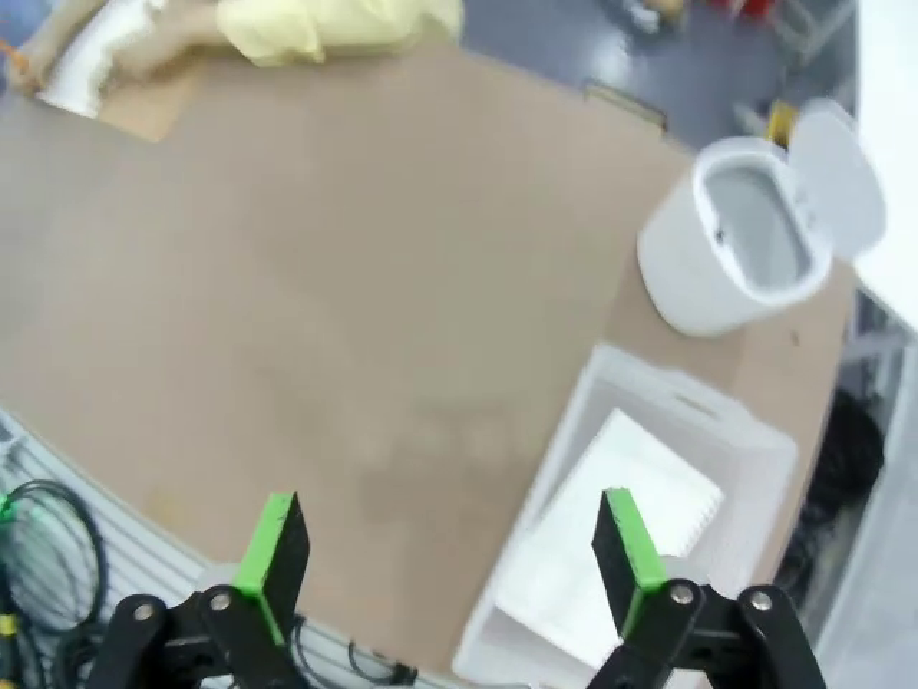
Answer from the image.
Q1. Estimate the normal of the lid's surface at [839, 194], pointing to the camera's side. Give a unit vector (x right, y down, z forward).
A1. (-0.92, 0.39, -0.05)

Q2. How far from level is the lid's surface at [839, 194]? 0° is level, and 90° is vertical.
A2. 88 degrees

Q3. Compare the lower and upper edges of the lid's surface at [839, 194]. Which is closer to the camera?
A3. The upper edge

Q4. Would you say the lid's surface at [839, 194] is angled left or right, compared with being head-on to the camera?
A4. Left

